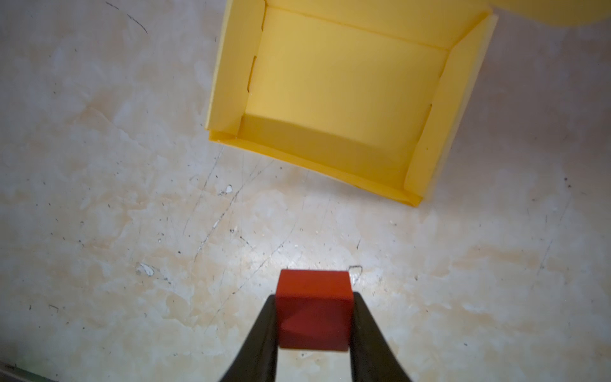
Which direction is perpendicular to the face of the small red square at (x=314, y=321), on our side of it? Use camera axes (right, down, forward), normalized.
[-0.06, 0.34, -0.94]
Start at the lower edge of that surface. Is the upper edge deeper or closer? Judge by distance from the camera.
Closer
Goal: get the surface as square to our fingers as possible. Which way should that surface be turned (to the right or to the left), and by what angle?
Turn it 3 deg to the right
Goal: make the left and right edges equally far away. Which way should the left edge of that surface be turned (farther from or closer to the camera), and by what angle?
Turn it 3 deg closer to the camera
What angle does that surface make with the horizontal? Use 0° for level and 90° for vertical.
13 deg
